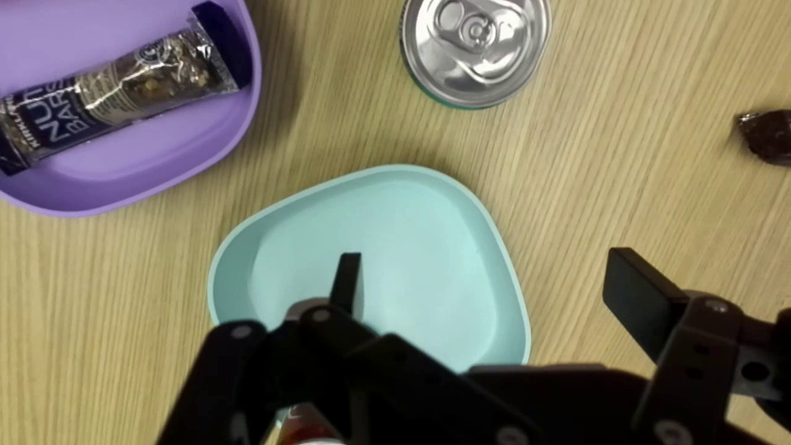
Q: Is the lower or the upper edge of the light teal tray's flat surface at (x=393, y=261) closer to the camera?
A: Upper.
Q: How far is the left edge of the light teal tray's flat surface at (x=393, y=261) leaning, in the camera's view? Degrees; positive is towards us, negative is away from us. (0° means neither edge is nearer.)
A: 0
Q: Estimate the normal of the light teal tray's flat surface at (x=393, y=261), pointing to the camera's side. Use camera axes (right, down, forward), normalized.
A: (0.01, 0.32, -0.95)
